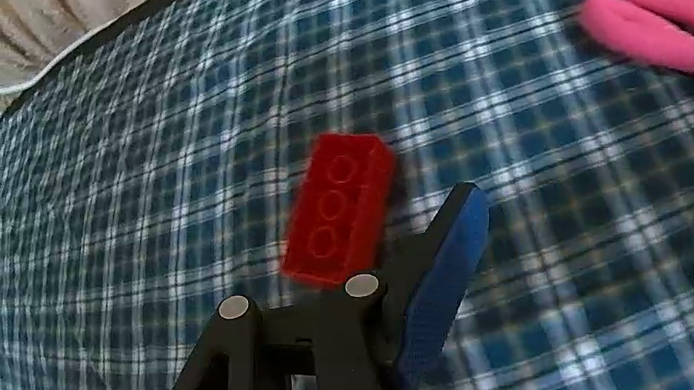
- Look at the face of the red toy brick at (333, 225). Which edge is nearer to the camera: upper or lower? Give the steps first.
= Normal (right, down, forward): [-0.41, -0.41, -0.81]
Result: Lower
